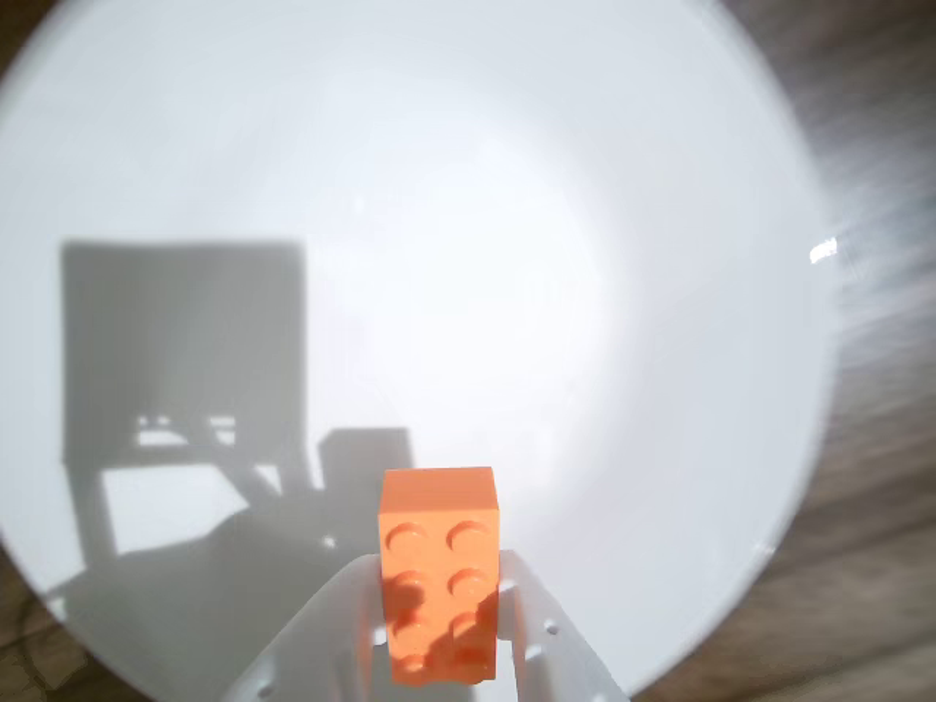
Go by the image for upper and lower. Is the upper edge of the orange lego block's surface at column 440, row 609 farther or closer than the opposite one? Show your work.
Normal (right, down, forward): (0.05, 0.17, -0.98)
Result: closer
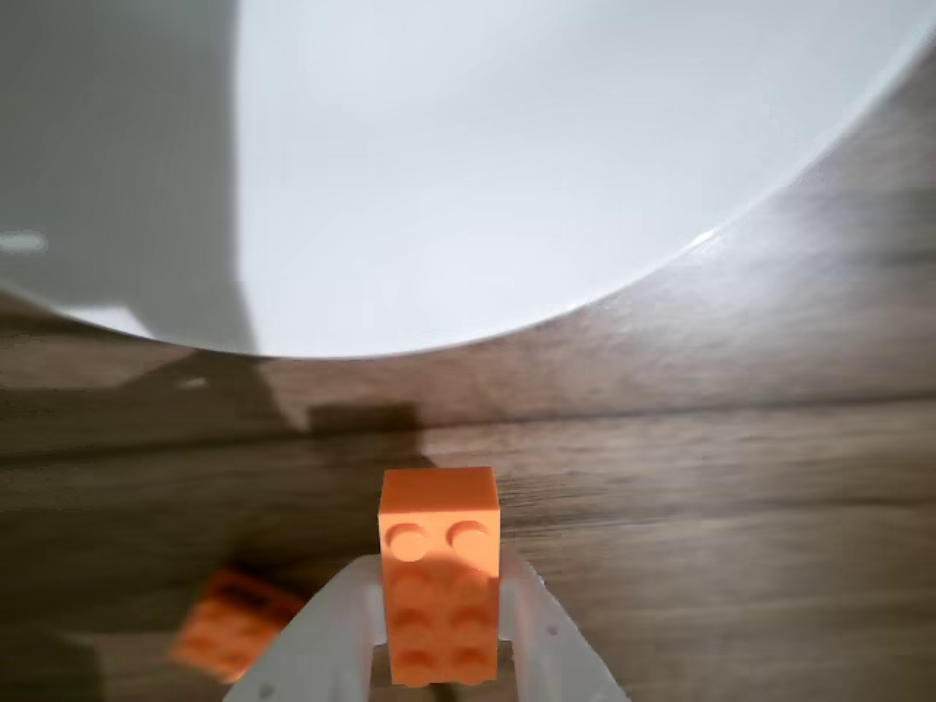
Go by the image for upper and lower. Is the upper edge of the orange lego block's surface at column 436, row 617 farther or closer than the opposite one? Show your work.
Normal (right, down, forward): (0.10, 0.28, -0.95)
Result: closer
